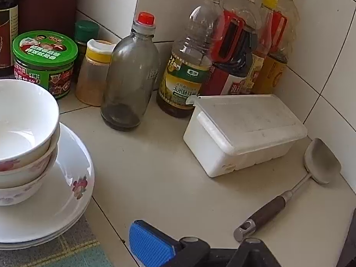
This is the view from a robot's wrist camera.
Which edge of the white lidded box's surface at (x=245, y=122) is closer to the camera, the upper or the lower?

The lower edge

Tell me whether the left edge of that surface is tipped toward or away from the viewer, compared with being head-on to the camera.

Toward the viewer

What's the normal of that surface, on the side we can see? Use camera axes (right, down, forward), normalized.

[0.37, -0.74, -0.57]

